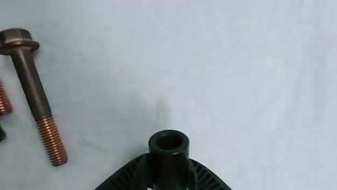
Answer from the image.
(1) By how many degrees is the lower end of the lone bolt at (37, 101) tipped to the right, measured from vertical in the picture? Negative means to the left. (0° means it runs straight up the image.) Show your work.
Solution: Ends: lower (60, 165); upper (12, 28)
Result: 19
